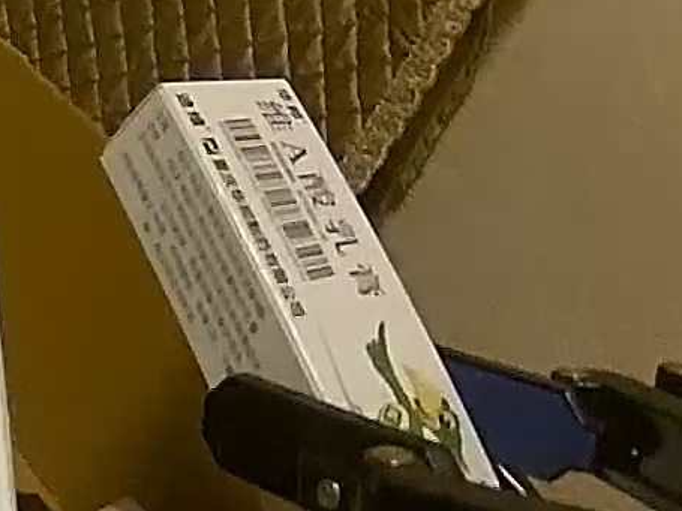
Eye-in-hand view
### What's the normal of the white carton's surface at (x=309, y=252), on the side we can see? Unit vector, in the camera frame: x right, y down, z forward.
(0.60, -0.51, -0.62)

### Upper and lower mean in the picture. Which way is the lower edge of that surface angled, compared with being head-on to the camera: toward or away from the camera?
Toward.

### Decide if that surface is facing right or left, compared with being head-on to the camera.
Right.

